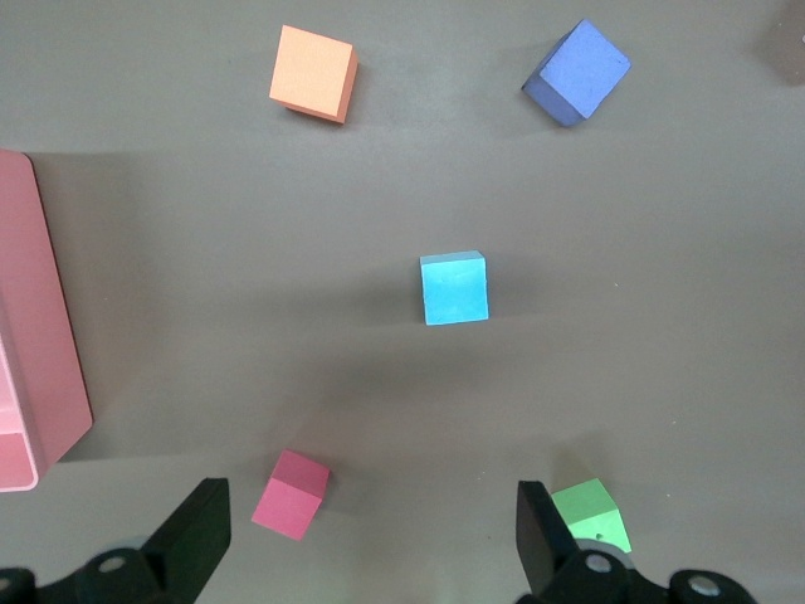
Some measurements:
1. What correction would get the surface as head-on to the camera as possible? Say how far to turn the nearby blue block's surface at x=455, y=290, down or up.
Turn it up by 12 degrees
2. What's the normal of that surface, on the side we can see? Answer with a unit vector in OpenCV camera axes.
[-0.02, 0.23, -0.97]
